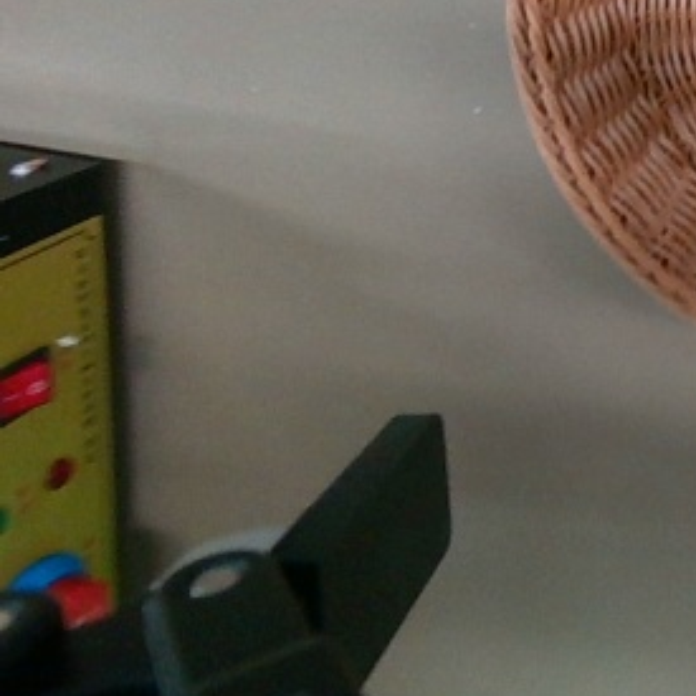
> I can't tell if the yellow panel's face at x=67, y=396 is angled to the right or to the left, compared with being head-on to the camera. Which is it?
Right.
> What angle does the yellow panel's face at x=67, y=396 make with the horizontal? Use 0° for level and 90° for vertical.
90°.
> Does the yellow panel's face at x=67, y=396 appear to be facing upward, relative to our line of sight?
No.
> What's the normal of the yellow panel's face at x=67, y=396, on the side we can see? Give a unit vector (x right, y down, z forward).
(0.90, 0.19, -0.40)
